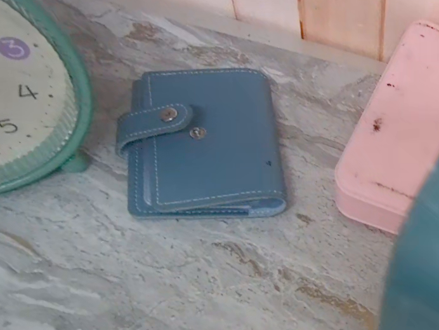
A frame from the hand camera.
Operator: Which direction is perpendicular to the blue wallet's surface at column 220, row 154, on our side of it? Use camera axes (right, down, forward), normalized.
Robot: (-0.27, -0.63, -0.72)
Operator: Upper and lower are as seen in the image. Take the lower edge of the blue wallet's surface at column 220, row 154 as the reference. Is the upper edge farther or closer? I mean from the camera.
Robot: Farther
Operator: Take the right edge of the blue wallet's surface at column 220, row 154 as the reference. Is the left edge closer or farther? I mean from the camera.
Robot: Farther
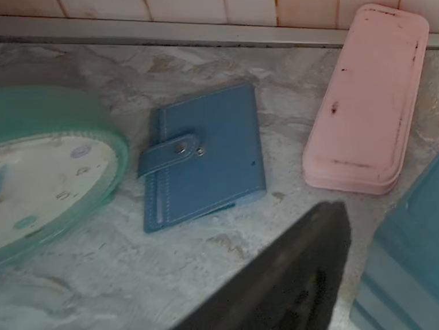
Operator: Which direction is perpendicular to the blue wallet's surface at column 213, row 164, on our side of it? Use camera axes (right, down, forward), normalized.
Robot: (-0.29, -0.37, -0.88)
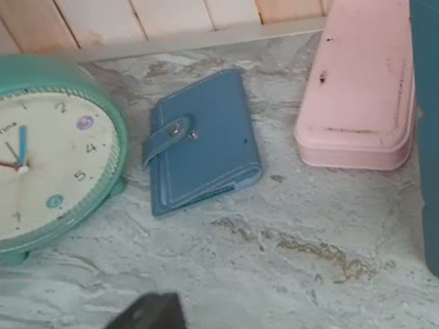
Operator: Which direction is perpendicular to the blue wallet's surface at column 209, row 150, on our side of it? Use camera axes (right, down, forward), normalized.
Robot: (-0.39, -0.52, -0.76)
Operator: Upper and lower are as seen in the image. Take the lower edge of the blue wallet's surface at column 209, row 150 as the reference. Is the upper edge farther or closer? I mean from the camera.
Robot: Farther
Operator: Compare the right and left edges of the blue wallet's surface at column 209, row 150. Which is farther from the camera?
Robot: The left edge
